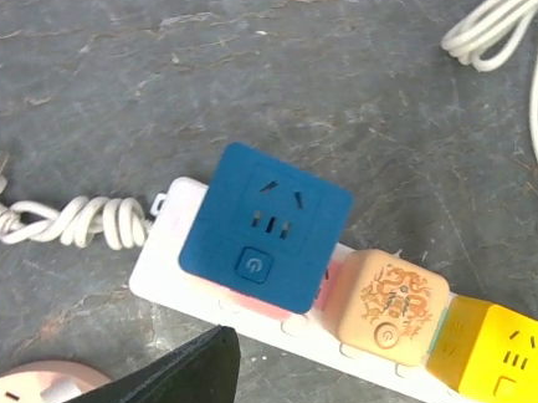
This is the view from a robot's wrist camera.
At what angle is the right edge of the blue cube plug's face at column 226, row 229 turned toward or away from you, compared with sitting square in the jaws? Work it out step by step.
Normal (right, down, forward): (0.06, -0.11, -0.99)
Line between the fingertips: (0.97, -0.02, -0.23)
Result: Away from me by 17 deg
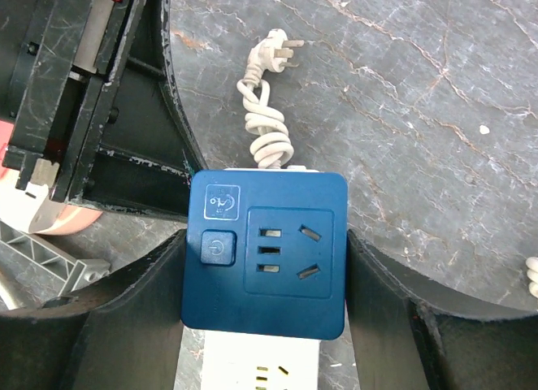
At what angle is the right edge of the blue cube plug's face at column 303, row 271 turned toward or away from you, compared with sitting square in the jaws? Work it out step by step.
Normal (right, down, forward): (-0.12, -0.17, -0.98)
Line between the fingertips: (1.00, 0.00, -0.01)
Result: Toward me by 6 deg
